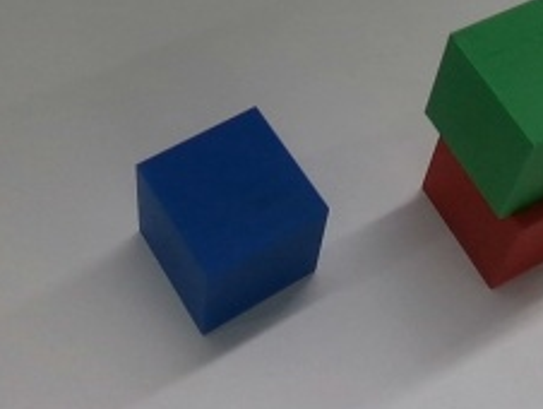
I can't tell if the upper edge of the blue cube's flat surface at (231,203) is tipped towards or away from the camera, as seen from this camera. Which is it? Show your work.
Normal (right, down, forward): (0.07, -0.35, -0.93)
Result: Away from the camera.
